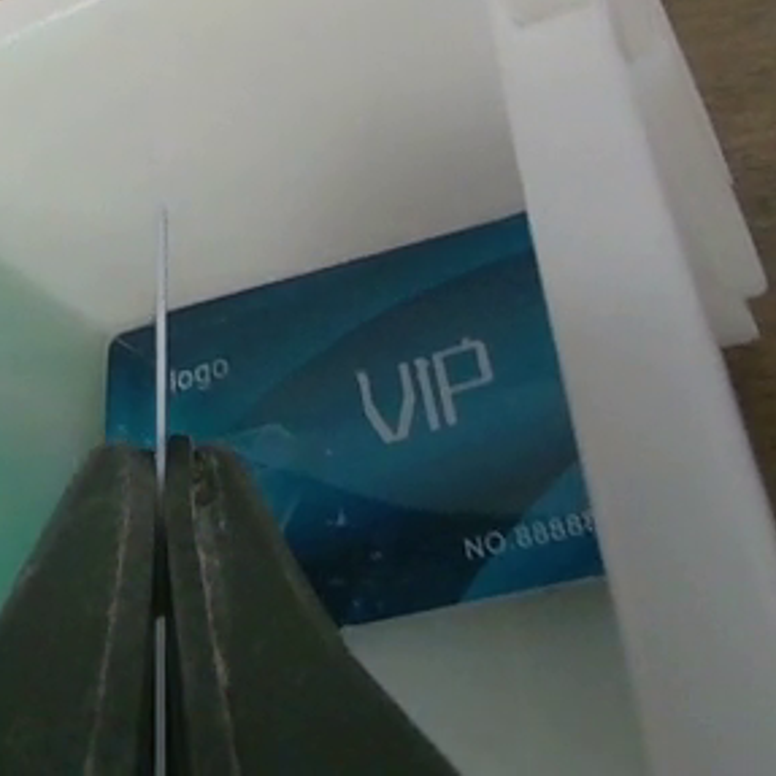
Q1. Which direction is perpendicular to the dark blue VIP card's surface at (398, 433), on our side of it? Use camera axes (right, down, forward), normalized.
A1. x=-0.40, y=-0.29, z=-0.87

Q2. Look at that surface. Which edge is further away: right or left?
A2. The left edge

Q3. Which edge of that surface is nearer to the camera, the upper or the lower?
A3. The lower edge

